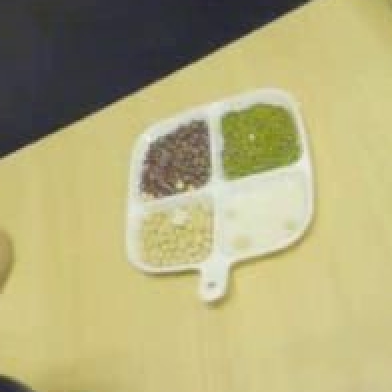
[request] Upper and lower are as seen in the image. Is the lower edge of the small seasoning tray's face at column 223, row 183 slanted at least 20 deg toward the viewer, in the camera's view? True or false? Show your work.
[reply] Normal (right, down, forward): (-0.39, -0.50, -0.77)
Result: true
